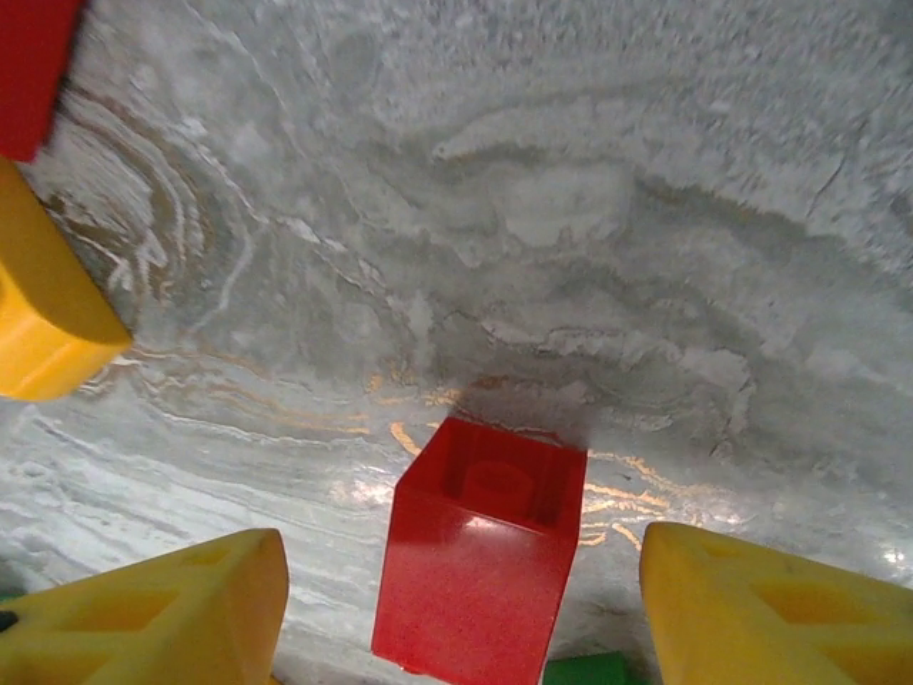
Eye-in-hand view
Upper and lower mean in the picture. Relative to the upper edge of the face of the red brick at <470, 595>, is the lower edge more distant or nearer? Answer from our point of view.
more distant
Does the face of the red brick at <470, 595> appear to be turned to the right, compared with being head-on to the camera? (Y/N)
N
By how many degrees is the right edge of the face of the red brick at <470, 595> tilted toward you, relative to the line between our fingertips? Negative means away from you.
16
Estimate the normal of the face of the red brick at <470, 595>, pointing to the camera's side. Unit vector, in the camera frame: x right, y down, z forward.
[-0.28, 0.25, -0.93]
